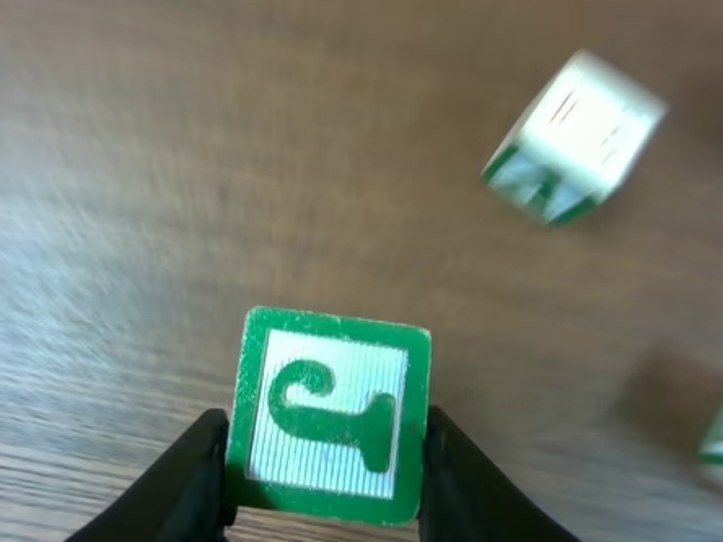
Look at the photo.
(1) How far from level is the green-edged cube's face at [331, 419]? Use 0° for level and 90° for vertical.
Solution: 4°
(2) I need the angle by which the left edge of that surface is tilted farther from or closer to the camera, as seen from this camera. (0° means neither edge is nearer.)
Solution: 1° closer to the camera
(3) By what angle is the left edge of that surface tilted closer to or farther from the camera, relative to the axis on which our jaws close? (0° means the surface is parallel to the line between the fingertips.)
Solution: 0°
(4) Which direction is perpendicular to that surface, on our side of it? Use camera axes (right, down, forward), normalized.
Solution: x=0.08, y=-0.23, z=-0.97
